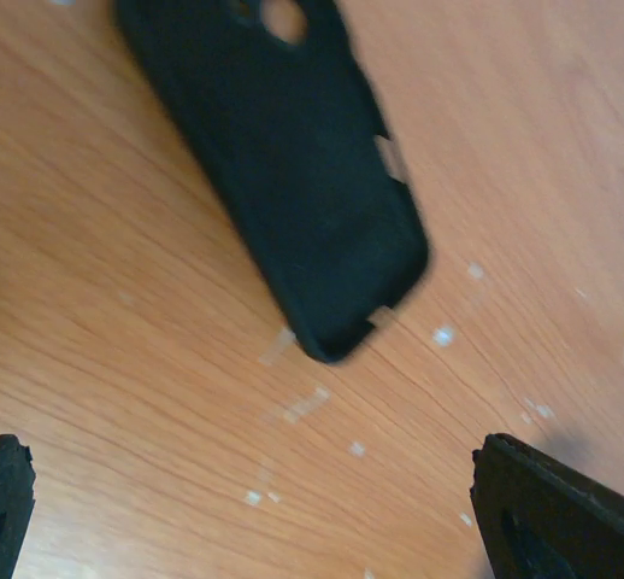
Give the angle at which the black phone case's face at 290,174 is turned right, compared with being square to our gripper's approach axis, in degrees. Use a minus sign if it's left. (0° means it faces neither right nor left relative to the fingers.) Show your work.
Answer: Normal (right, down, forward): x=0.63, y=0.09, z=-0.77
Fingers: x=-0.11, y=-0.42, z=0.90
Result: 33
